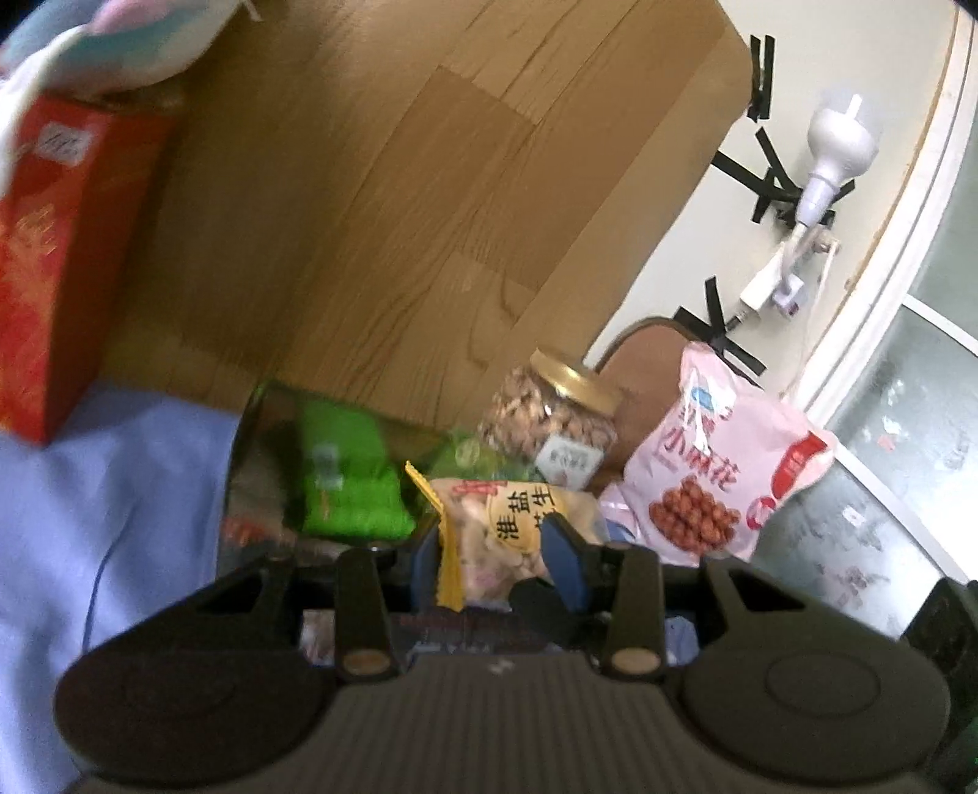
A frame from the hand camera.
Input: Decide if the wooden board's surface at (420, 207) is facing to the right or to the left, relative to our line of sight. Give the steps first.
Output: Normal (right, down, forward): x=0.31, y=0.55, z=-0.77
Result: right
